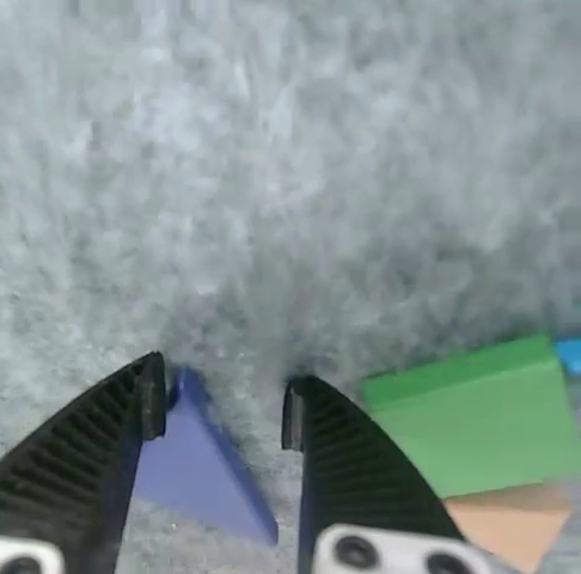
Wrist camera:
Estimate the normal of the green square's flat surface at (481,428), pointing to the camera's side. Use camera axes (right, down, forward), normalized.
[-0.01, 0.60, -0.80]
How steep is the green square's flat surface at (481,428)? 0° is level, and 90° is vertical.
1 degree
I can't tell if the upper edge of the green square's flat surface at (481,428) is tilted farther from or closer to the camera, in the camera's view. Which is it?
Closer to the camera
